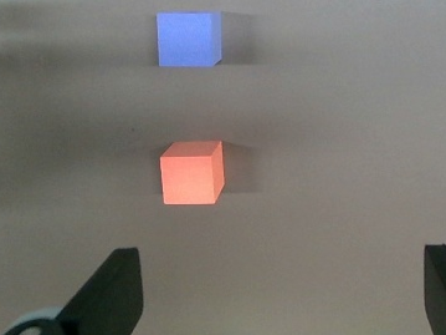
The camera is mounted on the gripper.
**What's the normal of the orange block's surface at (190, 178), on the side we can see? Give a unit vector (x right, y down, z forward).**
[-0.16, 0.34, -0.93]

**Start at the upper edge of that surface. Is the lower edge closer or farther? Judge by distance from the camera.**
Farther

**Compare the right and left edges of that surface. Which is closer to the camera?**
Right

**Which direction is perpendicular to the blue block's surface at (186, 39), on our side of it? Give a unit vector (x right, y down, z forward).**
[-0.18, 0.36, -0.91]

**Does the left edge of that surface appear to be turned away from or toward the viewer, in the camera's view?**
Away

